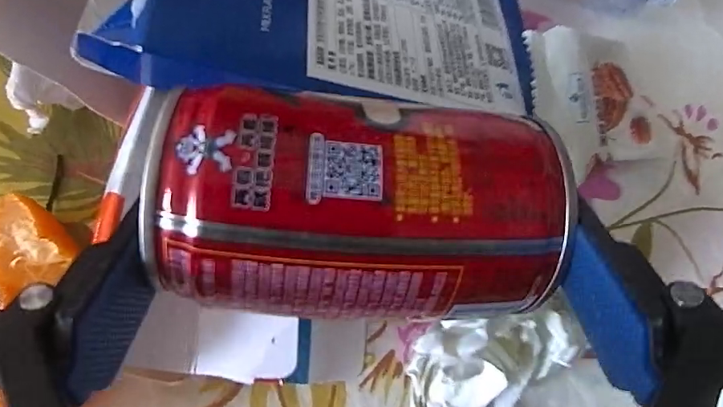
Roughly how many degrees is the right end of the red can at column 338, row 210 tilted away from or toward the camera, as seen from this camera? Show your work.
Ends: right column 575, row 215; left column 102, row 181
Axis, left to right (right, down, forward): x=0.98, y=0.07, z=0.16
Result: 9 degrees away
